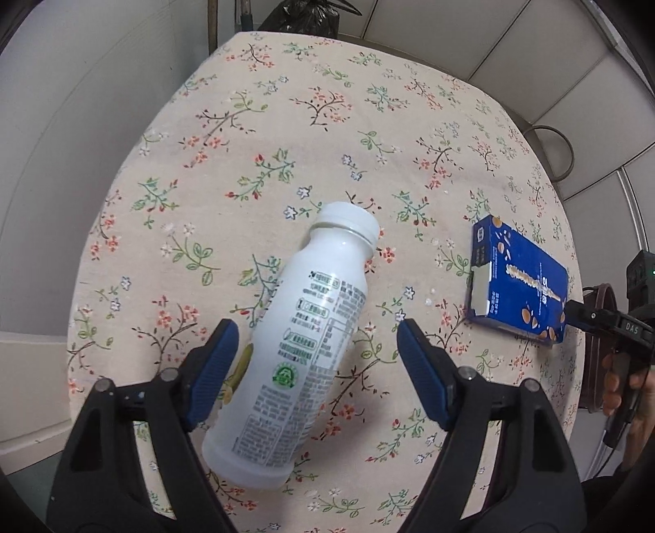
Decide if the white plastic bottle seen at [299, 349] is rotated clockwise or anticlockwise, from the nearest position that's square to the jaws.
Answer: Clockwise
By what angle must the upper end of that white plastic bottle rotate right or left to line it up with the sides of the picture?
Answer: Turn it 23° left
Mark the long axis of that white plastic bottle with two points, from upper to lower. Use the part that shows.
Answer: [356, 206] and [239, 486]
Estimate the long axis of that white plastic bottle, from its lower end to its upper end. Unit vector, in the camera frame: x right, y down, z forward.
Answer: (0.35, -0.87, 0.34)
